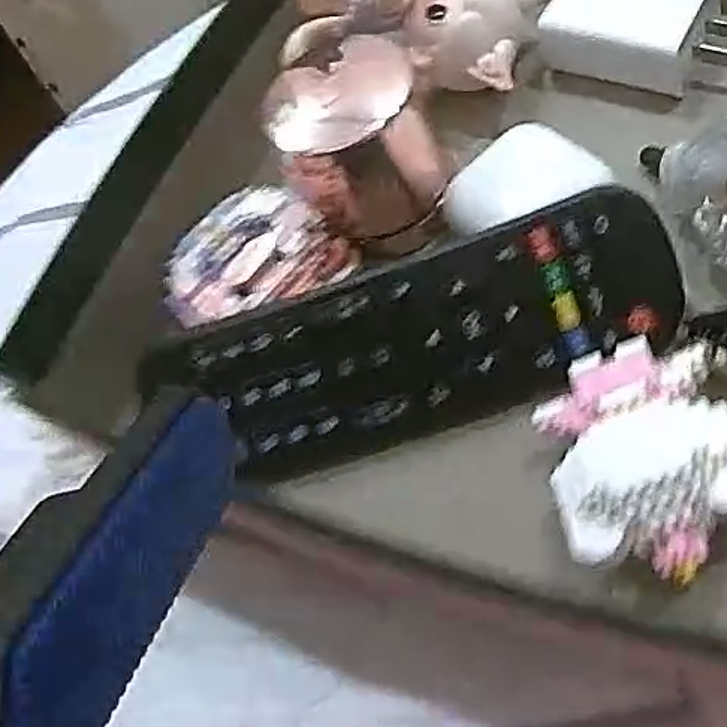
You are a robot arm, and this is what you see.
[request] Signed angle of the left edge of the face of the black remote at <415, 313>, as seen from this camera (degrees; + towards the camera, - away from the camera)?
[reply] -7
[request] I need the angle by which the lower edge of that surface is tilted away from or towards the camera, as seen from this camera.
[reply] Away by 7°
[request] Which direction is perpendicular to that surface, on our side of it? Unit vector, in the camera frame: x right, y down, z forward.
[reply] x=-0.18, y=0.17, z=-0.97
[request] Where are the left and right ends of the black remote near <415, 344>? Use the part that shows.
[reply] <156, 431> and <673, 248>
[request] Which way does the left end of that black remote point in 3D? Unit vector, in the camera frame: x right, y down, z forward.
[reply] x=-0.92, y=0.33, z=0.23
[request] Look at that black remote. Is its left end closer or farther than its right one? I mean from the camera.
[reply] Farther
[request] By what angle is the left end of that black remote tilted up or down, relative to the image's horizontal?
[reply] Down by 20°
